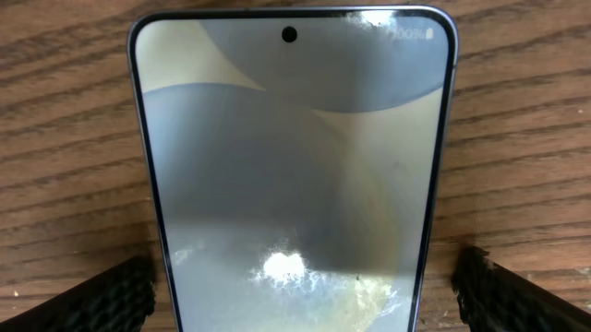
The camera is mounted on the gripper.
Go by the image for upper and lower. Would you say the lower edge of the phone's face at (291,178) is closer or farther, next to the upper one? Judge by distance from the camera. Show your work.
Normal (right, down, forward): x=0.00, y=0.32, z=-0.95
Result: Farther

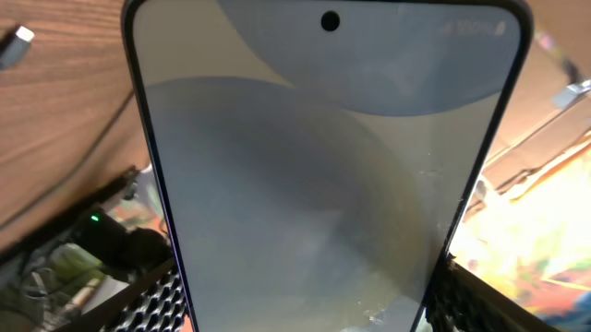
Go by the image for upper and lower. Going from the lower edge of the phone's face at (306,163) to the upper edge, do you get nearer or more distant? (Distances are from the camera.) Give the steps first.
Normal (right, down, forward): x=-0.02, y=0.46, z=-0.89
Result: Nearer

